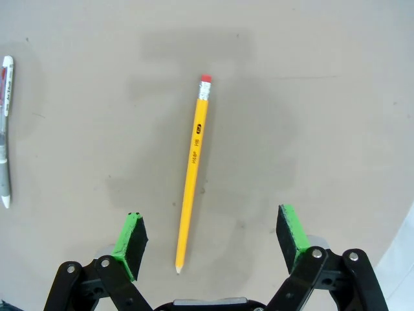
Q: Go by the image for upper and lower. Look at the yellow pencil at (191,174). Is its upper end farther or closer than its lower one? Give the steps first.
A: Ends: upper (207,74); lower (178,273)
Axis, lower to upper (right, down, forward): [0.16, -0.94, -0.32]
Result: closer
